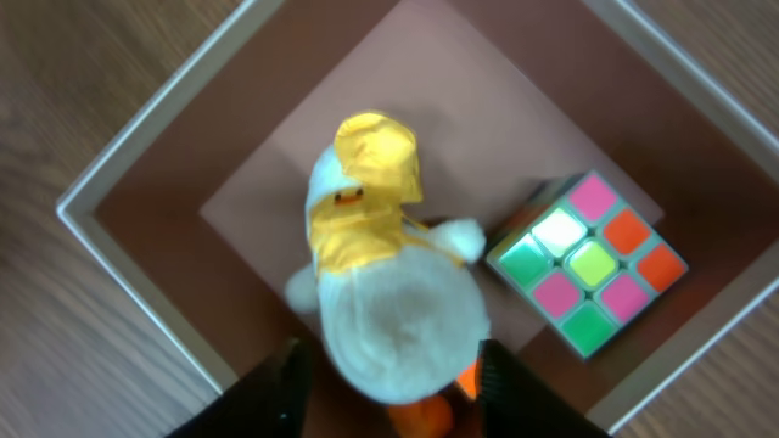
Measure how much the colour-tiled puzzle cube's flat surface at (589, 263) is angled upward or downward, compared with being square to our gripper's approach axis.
Upward by 27°

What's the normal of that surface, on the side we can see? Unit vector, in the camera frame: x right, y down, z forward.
x=-0.10, y=-0.04, z=-0.99

